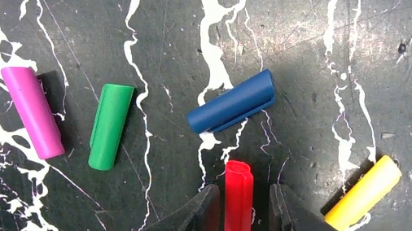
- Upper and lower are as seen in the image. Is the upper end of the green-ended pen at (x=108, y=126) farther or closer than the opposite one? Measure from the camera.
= Closer
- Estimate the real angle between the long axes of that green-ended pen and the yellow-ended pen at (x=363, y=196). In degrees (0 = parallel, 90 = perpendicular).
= 22 deg
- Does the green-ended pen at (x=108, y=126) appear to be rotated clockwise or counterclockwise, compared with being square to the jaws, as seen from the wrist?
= CW
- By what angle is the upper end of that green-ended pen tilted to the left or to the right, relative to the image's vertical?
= Right by 12 deg
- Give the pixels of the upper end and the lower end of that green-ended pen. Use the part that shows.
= (x=117, y=82) and (x=99, y=170)
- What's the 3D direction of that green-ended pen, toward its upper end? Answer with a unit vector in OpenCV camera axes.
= x=0.28, y=-0.94, z=-0.21
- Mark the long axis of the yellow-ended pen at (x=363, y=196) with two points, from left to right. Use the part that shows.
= (x=330, y=226) and (x=397, y=164)
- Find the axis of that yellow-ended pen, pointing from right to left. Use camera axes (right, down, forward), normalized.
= x=-0.61, y=0.75, z=0.28
